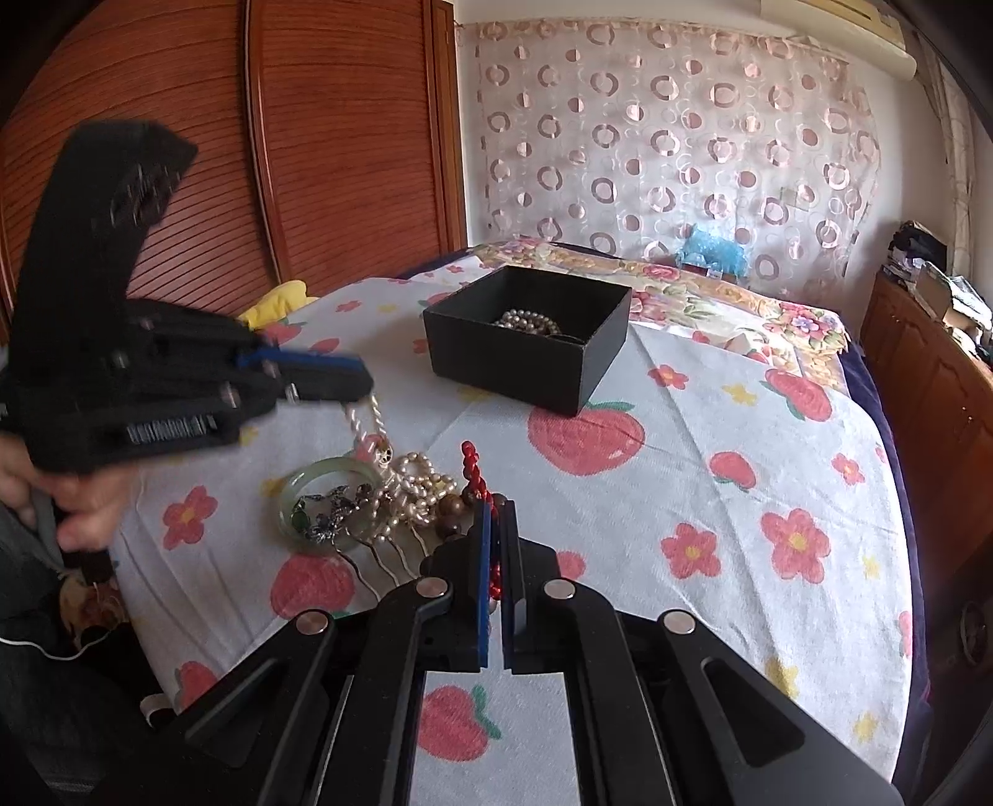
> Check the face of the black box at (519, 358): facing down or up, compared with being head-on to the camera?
Down.
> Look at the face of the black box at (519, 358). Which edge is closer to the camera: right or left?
The right edge.
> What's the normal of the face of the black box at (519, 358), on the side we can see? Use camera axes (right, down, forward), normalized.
[-0.51, 0.54, -0.66]
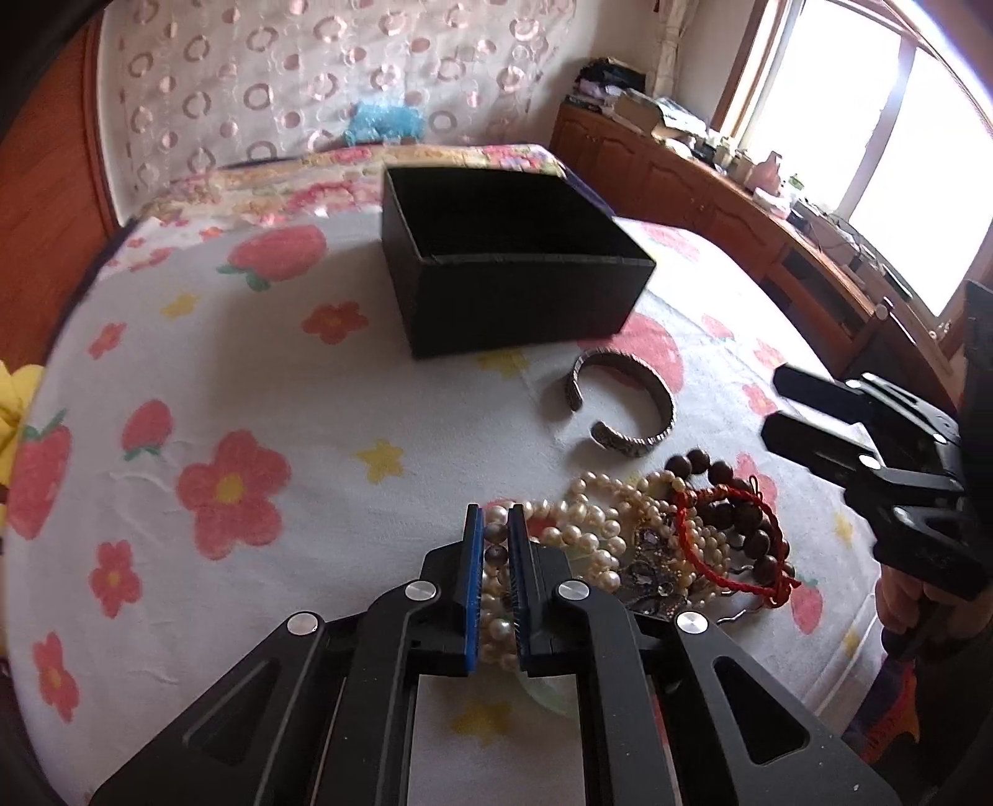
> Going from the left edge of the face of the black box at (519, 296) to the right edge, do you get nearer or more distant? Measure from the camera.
More distant.
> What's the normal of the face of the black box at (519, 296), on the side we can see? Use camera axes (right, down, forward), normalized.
[0.34, 0.78, -0.52]
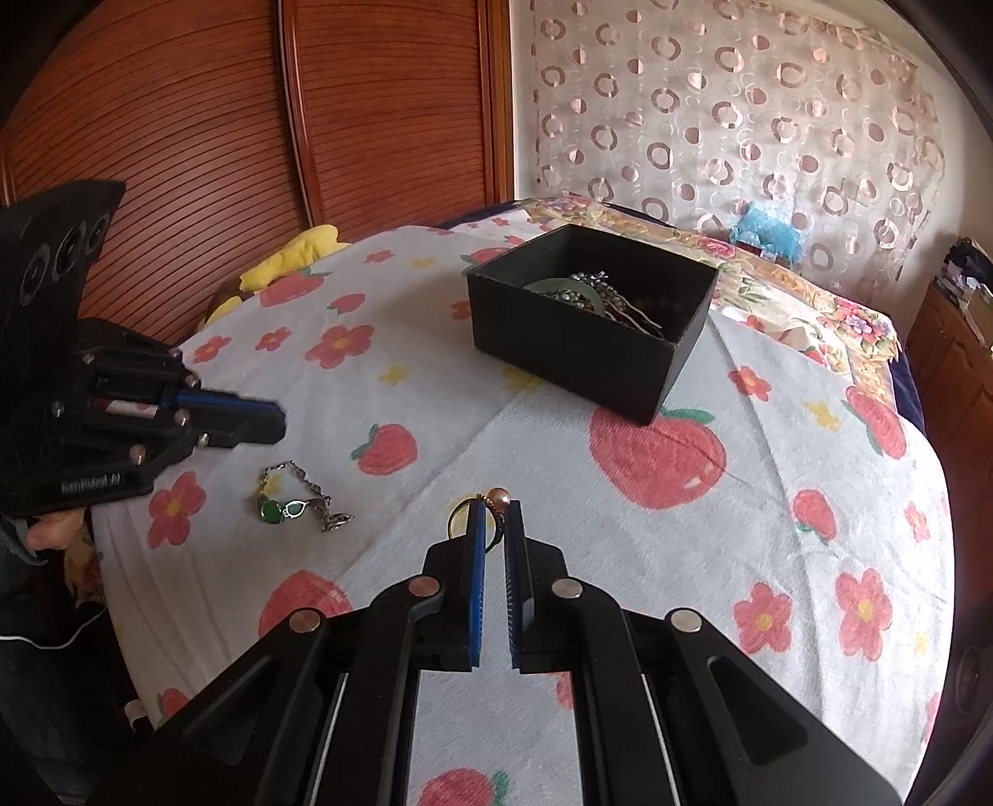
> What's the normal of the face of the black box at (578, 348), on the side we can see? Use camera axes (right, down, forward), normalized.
[-0.61, 0.57, -0.55]
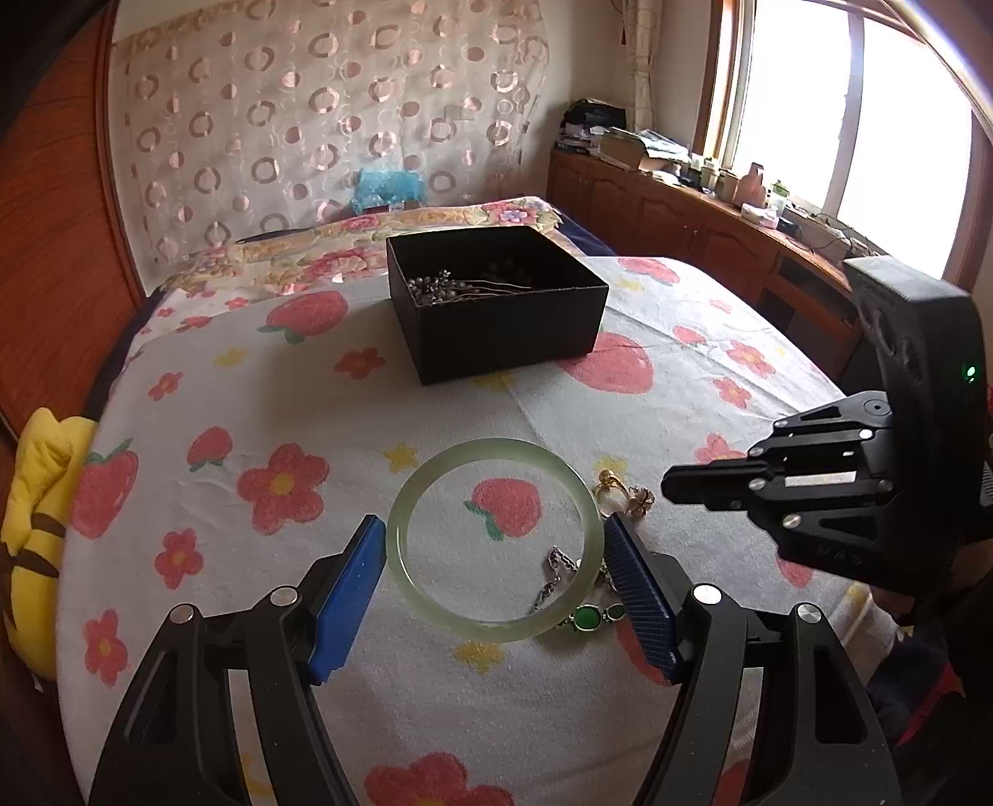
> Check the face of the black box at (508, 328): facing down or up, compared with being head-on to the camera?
Down.
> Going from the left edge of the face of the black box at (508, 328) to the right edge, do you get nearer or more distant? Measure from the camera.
More distant.
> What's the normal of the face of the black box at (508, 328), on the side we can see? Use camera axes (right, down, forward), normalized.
[0.37, 0.67, -0.65]
